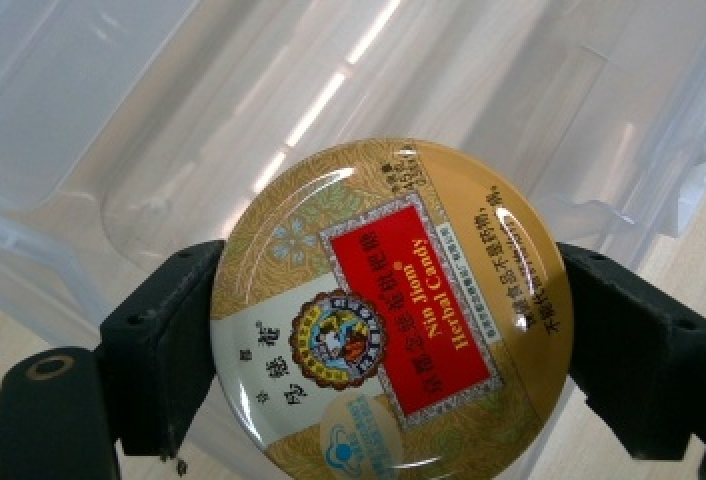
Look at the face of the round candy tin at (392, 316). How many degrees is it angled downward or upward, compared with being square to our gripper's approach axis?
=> upward by 22 degrees
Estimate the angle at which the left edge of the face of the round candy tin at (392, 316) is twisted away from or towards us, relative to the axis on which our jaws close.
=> 0 degrees
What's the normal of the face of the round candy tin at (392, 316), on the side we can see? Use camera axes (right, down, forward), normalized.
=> (0.01, -0.07, -1.00)
